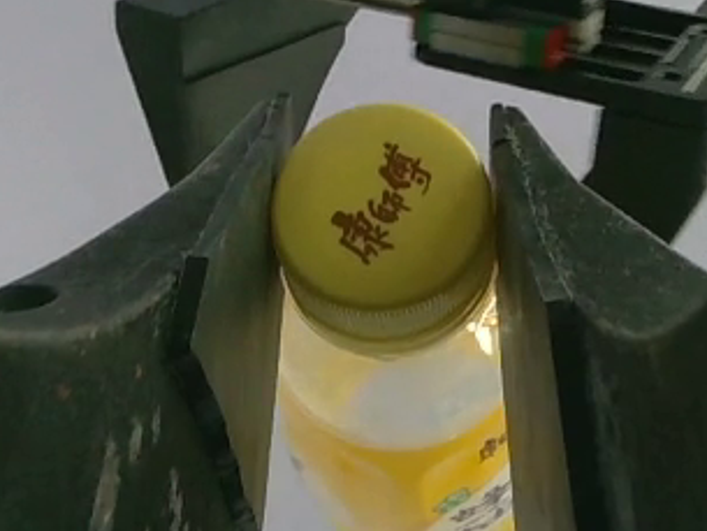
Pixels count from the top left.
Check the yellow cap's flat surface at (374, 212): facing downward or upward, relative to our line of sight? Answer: up
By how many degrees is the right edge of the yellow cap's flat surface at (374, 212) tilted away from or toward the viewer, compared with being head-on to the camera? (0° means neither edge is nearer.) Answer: 2 deg toward
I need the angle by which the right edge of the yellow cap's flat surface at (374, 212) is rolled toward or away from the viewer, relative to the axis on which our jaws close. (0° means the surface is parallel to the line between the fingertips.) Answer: 3 deg away
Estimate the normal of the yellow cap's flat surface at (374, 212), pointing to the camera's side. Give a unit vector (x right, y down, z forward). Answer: (-0.05, -0.18, -0.98)
